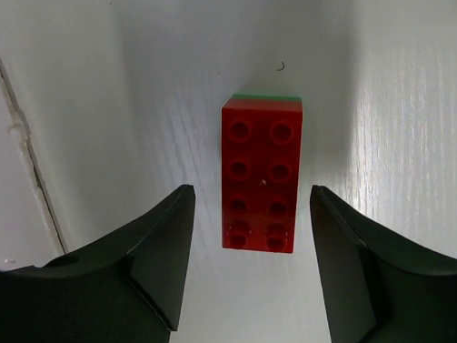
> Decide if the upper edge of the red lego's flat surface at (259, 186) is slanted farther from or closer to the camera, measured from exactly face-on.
Closer.
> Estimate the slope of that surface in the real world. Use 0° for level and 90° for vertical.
1°.
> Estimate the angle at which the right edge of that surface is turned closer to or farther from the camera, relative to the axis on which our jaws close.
Closer by 5°.
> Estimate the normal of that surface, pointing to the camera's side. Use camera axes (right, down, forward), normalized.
(-0.16, 0.38, -0.91)
